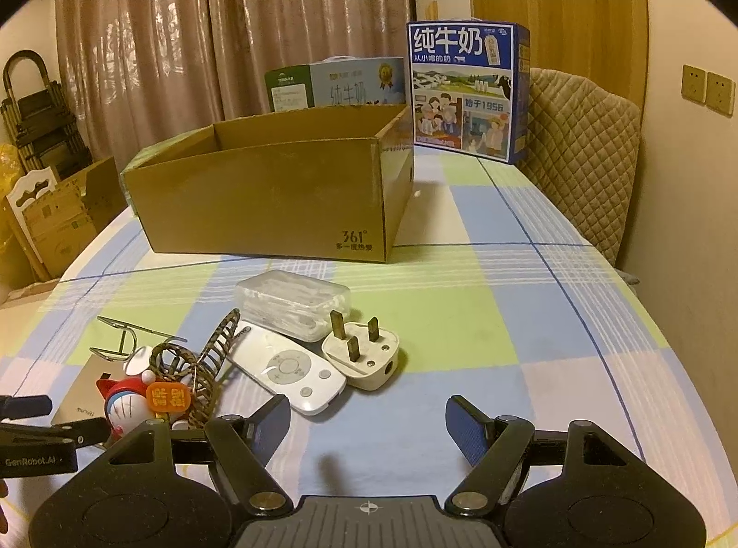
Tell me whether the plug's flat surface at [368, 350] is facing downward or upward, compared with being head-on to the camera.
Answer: Up.
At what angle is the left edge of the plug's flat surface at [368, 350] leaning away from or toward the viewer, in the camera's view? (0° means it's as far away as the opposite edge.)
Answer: 7 degrees away.
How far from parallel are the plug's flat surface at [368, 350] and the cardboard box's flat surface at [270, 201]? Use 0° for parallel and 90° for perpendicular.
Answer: 89 degrees.
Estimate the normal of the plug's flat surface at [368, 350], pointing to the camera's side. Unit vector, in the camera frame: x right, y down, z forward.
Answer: (-0.09, -0.78, -0.62)
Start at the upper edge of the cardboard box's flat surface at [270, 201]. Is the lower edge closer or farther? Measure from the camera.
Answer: Farther.
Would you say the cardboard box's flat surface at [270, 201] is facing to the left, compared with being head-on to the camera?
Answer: Yes.
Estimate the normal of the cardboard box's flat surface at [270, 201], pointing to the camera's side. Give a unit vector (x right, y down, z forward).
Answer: (-0.23, 0.60, -0.77)
